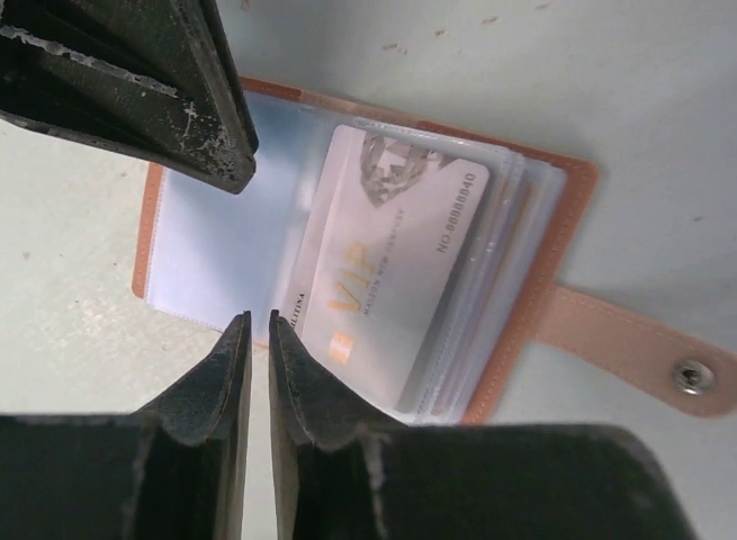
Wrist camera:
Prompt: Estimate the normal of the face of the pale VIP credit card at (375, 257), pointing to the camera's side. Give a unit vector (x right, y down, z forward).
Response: [-0.43, 0.12, -0.90]

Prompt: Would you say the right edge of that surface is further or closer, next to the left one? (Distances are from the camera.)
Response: closer

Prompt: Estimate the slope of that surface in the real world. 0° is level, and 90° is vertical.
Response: 18°

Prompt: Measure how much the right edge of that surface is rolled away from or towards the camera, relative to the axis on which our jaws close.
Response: 38° towards the camera

